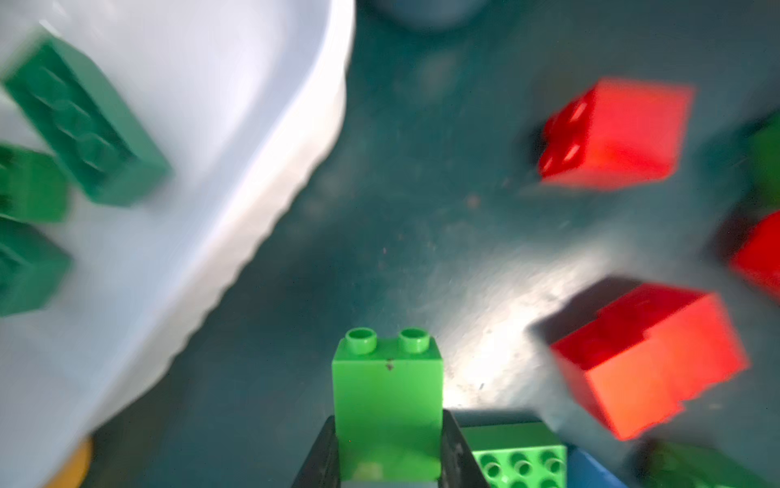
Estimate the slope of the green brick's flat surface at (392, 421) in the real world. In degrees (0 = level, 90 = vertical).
2°.

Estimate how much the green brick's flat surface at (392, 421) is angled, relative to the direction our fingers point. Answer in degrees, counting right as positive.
-2

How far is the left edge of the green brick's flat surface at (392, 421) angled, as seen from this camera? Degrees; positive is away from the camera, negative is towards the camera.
0

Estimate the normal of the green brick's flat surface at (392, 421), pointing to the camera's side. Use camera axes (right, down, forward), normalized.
[0.00, 0.03, -1.00]

